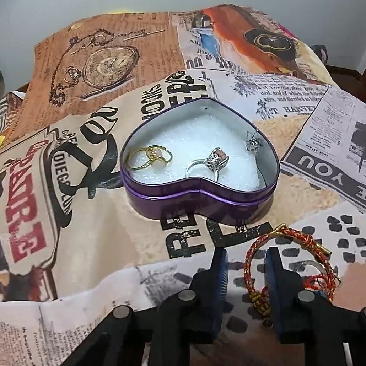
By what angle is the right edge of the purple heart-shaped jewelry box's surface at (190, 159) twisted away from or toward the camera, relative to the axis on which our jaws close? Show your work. Normal (right, down, forward): x=-0.03, y=-0.63, z=-0.77
Line between the fingertips: x=0.96, y=0.00, z=-0.28
Result: away from the camera by 11 degrees
